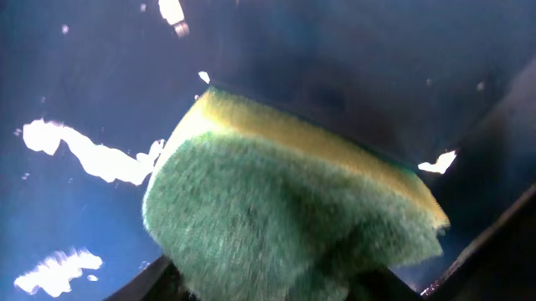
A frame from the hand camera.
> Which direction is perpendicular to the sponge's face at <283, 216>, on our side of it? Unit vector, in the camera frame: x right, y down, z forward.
x=0.01, y=0.25, z=-0.97
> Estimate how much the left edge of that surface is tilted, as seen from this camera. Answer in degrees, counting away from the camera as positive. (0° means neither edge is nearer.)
-4
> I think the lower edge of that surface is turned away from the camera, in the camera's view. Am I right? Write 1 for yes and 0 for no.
1
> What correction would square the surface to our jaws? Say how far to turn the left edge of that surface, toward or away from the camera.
Turn it away from the camera by 1 degree
